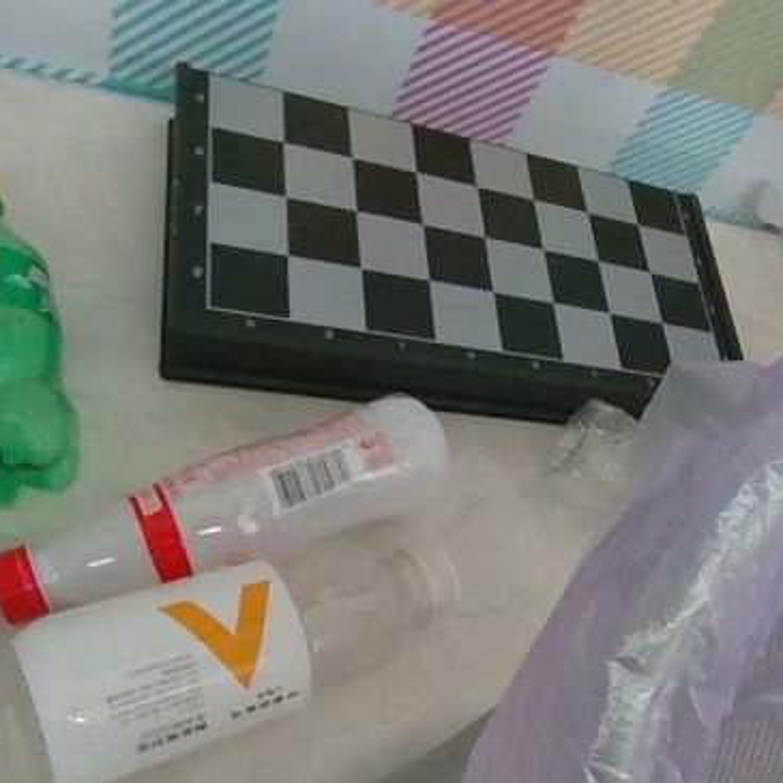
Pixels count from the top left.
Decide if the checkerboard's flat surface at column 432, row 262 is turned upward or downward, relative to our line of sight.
Up.
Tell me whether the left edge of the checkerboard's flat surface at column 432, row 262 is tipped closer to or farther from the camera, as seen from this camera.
Closer.
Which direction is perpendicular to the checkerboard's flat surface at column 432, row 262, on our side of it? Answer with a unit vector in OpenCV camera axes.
(0.33, -0.50, -0.80)
